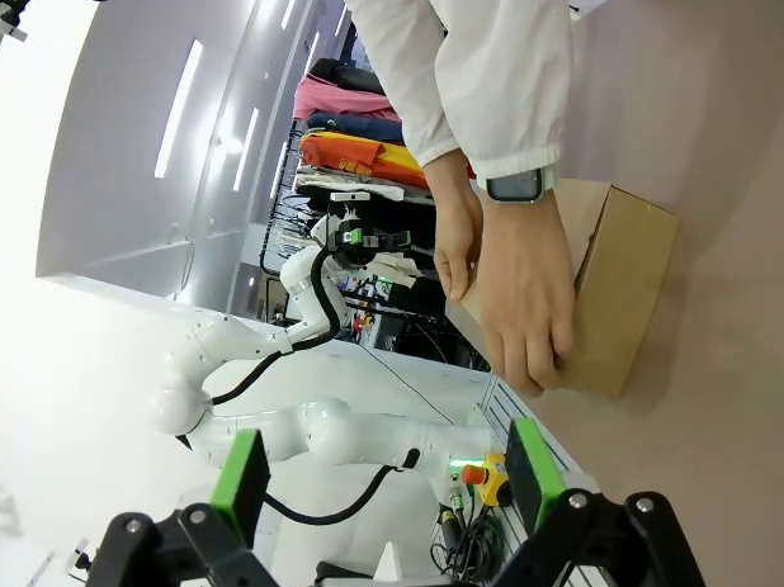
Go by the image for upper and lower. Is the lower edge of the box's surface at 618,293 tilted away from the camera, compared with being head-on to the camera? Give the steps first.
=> Normal (right, down, forward): x=0.10, y=0.30, z=-0.95
Result: yes
